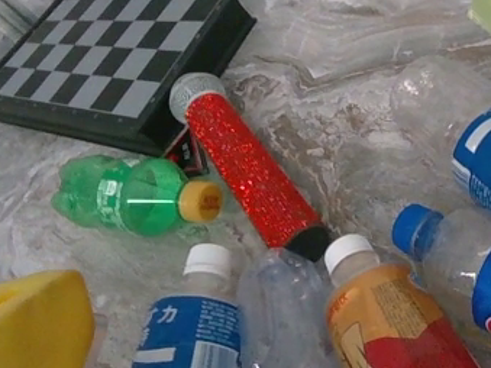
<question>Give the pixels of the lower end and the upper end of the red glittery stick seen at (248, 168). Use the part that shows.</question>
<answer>(298, 240) and (198, 96)</answer>
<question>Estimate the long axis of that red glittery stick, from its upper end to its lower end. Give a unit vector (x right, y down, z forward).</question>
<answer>x=0.40, y=0.59, z=-0.70</answer>
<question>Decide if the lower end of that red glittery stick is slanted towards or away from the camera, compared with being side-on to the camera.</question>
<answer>Towards the camera</answer>
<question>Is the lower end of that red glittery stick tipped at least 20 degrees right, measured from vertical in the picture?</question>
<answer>Yes</answer>
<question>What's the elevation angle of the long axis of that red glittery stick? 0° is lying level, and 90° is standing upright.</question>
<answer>2 degrees</answer>
